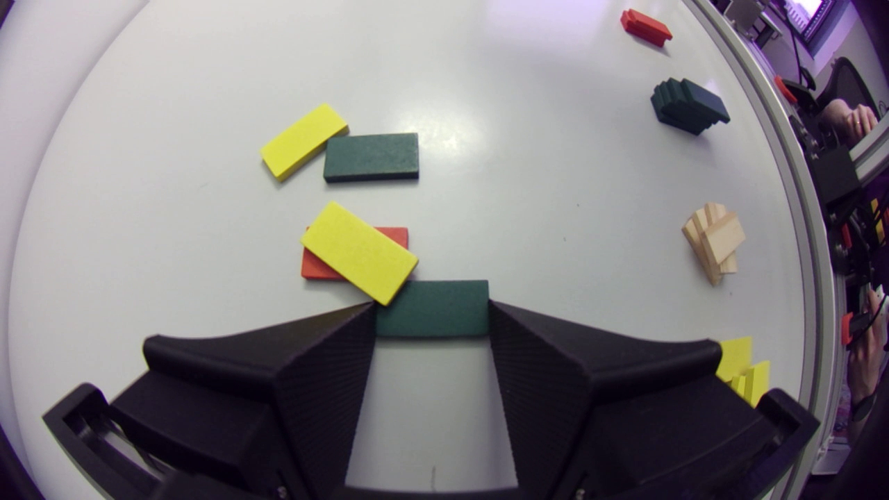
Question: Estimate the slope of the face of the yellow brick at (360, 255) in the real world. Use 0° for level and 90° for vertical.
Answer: 3 degrees.

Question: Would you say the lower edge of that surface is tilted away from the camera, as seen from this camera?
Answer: Nope.

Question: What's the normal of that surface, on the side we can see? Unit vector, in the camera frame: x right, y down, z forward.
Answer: [0.11, -0.27, -0.96]

